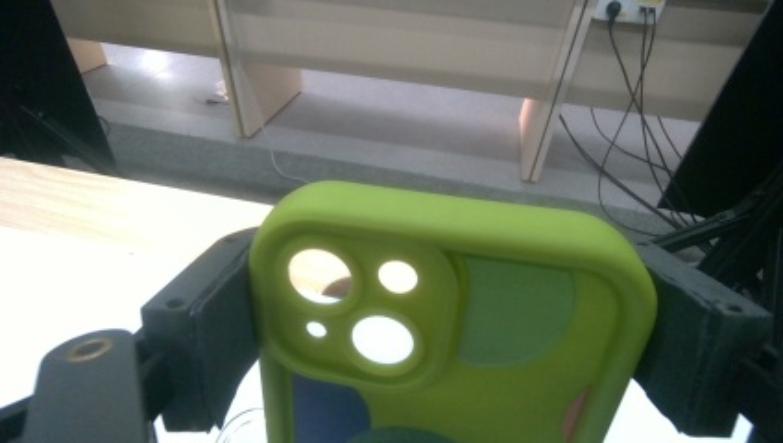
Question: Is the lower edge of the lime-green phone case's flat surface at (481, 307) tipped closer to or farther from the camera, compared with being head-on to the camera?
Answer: Farther from the camera

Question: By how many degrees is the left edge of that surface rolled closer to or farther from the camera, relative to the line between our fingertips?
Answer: 7 degrees farther from the camera

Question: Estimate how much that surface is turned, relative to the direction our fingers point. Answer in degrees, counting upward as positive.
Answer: -4

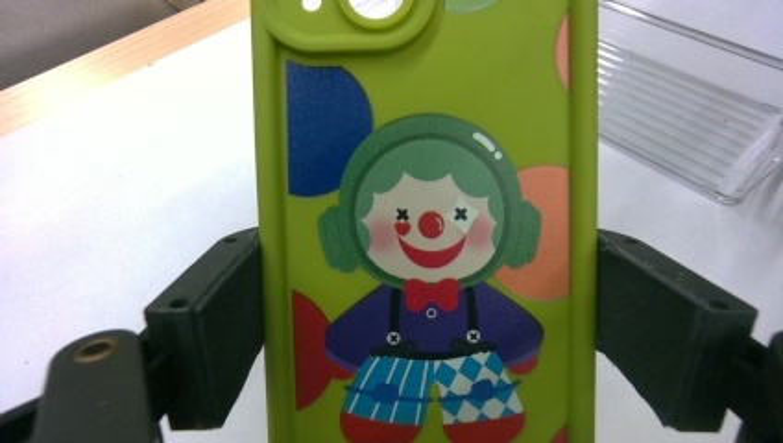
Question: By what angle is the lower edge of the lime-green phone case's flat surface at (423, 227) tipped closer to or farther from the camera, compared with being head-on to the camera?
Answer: 5 degrees farther from the camera

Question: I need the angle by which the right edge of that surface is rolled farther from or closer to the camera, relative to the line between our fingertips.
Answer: 1 degree farther from the camera

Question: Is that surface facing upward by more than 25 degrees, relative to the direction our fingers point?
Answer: No

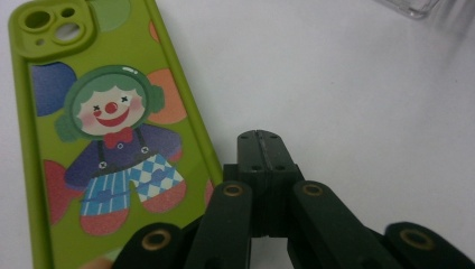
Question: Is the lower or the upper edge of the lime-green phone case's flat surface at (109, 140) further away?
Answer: The upper edge

